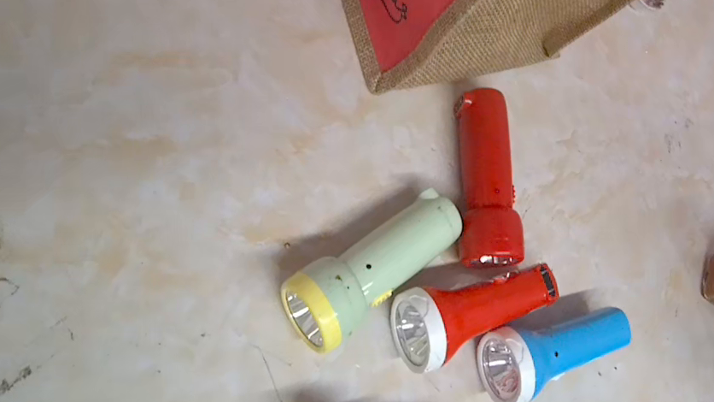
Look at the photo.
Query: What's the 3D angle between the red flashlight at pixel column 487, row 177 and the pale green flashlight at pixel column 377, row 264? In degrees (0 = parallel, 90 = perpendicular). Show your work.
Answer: Ends: upper column 480, row 88; lower column 493, row 266
Axis, lower to upper (right, down, forward): (0.01, -0.94, 0.33)
Other ends: right column 454, row 206; left column 295, row 326
Other axis, left to right: (0.74, -0.44, 0.52)
Result: 54°.
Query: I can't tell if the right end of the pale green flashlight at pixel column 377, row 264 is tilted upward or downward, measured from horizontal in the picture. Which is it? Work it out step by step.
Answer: Ends: right column 454, row 206; left column 295, row 326
Result: Up.
